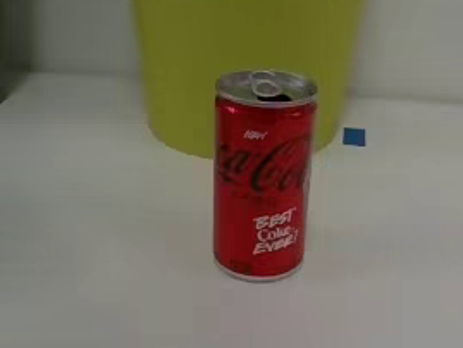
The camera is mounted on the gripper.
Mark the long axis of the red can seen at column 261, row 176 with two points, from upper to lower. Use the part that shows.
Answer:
column 267, row 70 and column 255, row 280
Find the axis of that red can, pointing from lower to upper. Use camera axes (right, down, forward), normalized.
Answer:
[0.03, -0.90, -0.43]
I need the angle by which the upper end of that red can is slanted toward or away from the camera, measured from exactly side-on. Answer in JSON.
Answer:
{"direction": "toward", "degrees": 26}
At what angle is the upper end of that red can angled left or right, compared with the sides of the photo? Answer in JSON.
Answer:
{"direction": "right", "degrees": 3}
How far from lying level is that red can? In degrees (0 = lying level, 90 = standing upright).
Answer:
89 degrees.
